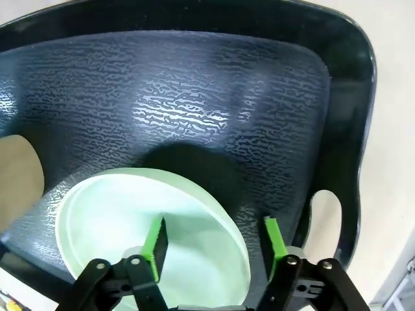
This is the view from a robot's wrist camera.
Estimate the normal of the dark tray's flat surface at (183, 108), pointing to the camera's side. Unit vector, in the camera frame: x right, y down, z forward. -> x=-0.12, y=0.29, z=-0.95
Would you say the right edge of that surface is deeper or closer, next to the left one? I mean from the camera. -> Closer
